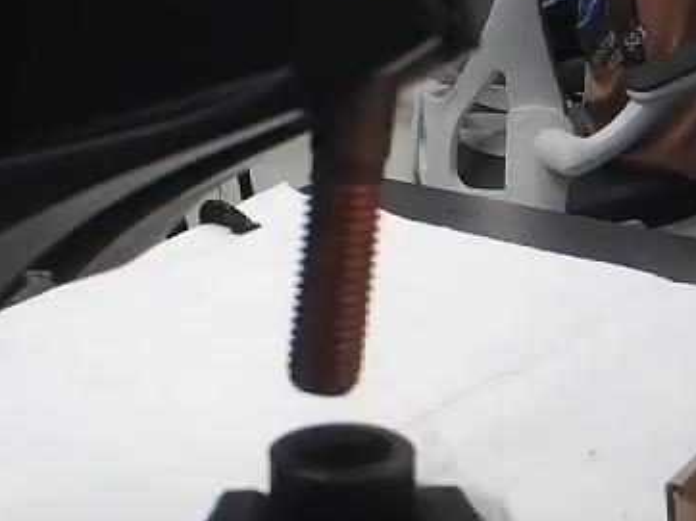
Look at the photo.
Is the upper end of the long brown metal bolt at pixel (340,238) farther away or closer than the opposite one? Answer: Closer
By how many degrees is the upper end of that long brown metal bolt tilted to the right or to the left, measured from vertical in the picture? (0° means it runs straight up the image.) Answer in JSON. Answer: {"direction": "right", "degrees": 6}
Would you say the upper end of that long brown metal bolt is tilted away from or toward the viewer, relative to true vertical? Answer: Away
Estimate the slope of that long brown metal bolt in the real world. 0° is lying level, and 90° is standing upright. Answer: 70 degrees
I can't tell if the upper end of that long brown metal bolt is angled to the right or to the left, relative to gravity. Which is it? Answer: Right
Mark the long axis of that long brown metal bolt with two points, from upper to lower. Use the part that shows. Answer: (357,77) and (323,395)
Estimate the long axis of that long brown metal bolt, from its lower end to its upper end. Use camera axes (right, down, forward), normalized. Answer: x=0.11, y=-0.97, z=-0.20
